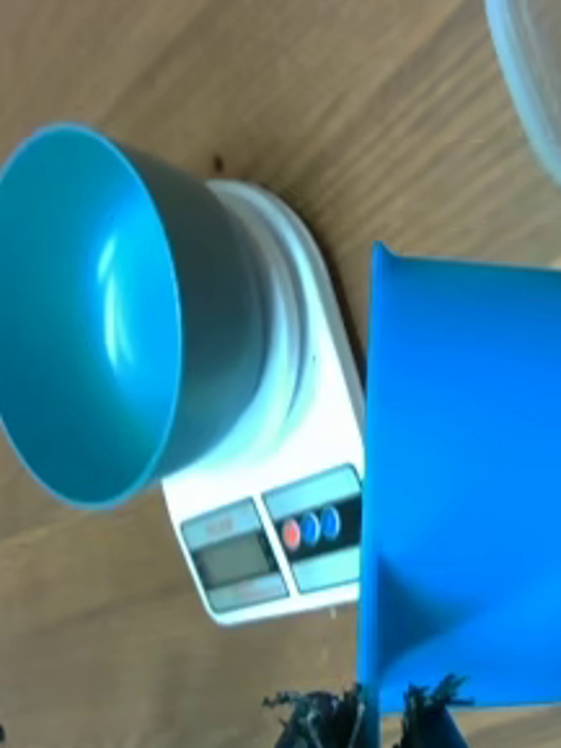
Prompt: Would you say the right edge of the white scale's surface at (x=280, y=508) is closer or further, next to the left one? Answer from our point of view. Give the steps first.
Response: Normal (right, down, forward): [-0.69, 0.15, -0.71]
Result: closer

